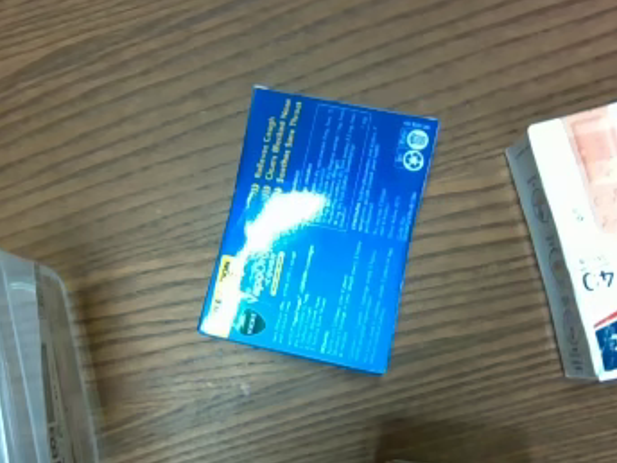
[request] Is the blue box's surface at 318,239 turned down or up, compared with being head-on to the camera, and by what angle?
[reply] 11 degrees up
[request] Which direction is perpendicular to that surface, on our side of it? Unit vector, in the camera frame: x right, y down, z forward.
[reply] [-0.01, -0.20, -0.98]
